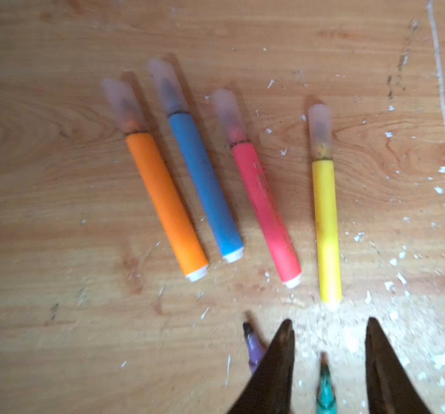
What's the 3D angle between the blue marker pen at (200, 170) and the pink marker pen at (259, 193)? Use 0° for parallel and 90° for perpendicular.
1°
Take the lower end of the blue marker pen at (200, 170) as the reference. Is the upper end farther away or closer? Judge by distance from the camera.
farther away
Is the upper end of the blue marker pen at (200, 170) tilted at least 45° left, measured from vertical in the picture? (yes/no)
no
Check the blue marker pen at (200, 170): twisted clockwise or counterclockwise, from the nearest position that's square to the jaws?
counterclockwise
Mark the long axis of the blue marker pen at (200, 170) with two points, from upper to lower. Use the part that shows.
(157, 58) and (236, 260)
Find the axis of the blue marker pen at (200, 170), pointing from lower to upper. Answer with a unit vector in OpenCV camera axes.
x=-0.36, y=-0.93, z=0.07
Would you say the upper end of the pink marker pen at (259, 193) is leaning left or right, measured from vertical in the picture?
left
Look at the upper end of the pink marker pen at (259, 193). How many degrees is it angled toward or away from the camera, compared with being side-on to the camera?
away by 5°
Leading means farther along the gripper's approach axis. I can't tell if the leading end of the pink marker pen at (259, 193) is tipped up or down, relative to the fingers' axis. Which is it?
up
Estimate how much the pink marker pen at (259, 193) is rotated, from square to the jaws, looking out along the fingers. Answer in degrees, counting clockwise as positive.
-24
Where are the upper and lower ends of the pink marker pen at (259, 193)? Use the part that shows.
(217, 90) and (297, 286)
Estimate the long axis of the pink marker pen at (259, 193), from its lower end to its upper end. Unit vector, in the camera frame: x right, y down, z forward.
x=-0.38, y=-0.92, z=0.08
